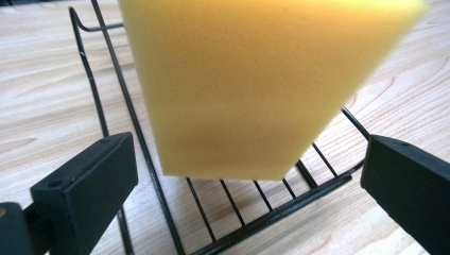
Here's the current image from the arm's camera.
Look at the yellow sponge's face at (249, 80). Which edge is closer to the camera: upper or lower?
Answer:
the upper edge
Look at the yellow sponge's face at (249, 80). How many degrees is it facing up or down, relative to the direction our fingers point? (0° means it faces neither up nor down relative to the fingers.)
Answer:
down by 38 degrees
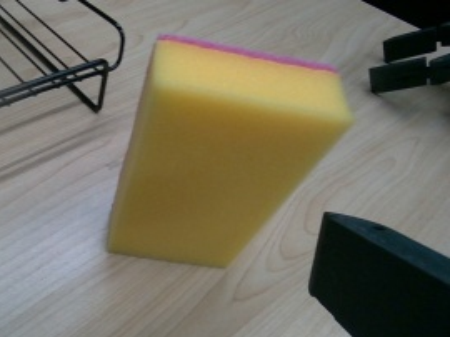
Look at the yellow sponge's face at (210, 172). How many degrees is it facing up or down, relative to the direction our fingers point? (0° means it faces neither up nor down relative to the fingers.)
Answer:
down by 34 degrees
